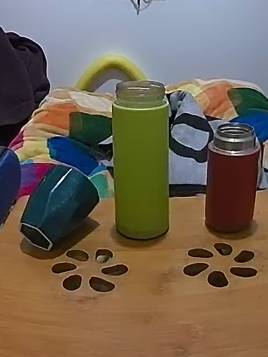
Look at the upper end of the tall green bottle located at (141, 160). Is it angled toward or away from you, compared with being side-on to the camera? toward
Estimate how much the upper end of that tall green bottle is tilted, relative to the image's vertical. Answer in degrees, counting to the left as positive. 0
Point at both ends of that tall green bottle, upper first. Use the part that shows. (141, 81) and (142, 238)
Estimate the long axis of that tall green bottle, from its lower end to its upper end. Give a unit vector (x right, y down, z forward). x=-0.01, y=-0.90, z=-0.44
